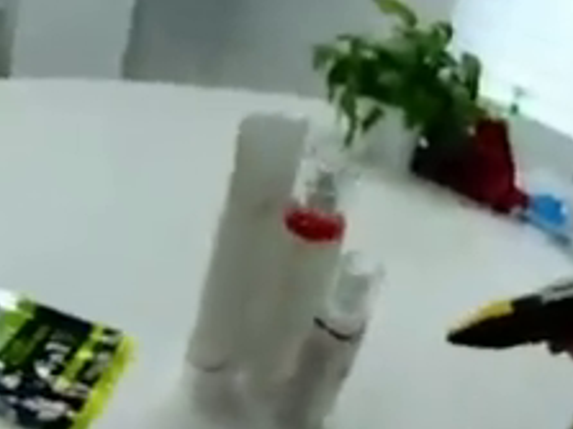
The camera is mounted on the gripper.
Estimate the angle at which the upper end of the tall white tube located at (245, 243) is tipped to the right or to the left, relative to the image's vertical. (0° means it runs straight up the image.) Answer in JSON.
{"direction": "right", "degrees": 15}

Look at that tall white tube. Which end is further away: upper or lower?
Lower.

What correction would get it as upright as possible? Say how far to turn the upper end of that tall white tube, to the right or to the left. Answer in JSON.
{"turn": "right", "degrees": 1}

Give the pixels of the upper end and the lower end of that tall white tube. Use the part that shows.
(277, 112) and (208, 374)

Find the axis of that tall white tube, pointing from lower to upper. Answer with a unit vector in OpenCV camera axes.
[0.27, -0.92, -0.30]

